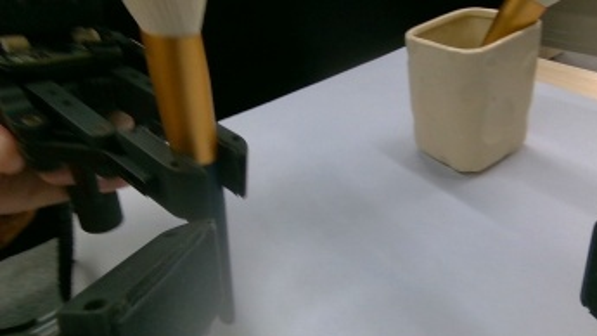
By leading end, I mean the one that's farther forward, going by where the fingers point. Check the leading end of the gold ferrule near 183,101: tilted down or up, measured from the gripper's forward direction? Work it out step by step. Ends: lower 197,165; upper 169,31
Axis, upper to lower (right, down, forward): [0.01, 0.84, 0.54]
Fingers: [0.17, -0.21, 0.96]
Result: Down
